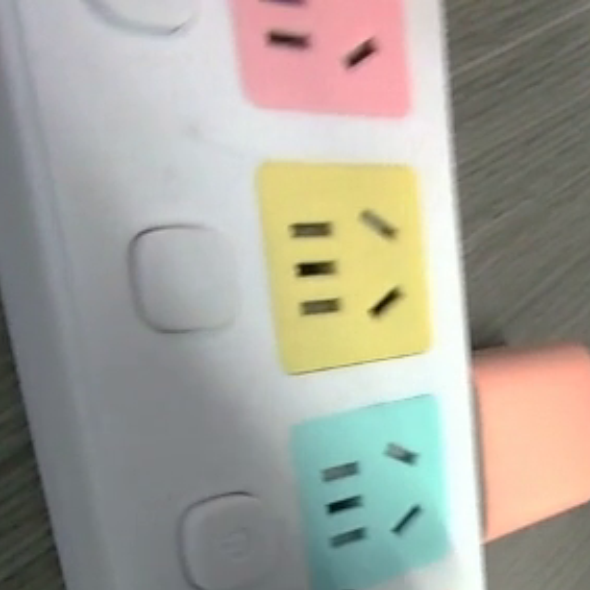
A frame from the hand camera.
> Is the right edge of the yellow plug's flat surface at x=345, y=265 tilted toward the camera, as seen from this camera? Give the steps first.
Normal (right, down, forward): (0.54, -0.04, -0.84)
Result: No.
